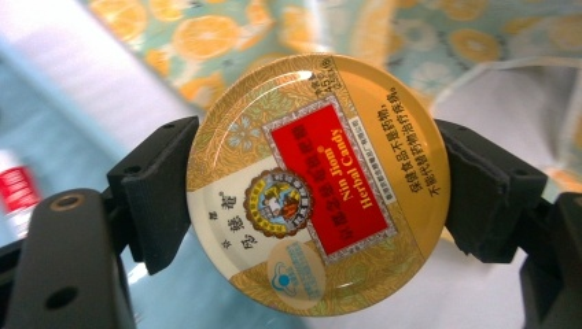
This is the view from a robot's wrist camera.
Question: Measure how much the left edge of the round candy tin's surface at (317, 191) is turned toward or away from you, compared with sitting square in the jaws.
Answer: 0°

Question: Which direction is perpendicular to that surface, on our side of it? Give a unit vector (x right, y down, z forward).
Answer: x=0.00, y=0.02, z=-1.00

